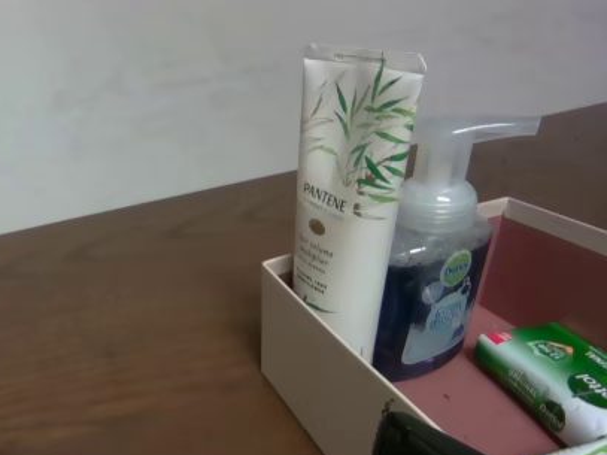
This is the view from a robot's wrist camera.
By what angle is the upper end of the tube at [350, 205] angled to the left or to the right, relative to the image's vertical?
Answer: 7 degrees right
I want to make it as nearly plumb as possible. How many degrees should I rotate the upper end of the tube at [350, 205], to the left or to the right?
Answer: turn it 1 degree left
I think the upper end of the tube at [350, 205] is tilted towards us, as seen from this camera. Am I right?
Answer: yes
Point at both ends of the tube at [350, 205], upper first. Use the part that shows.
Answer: [368, 40] and [332, 356]
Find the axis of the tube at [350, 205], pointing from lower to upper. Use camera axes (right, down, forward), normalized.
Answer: (0.06, -0.93, -0.36)
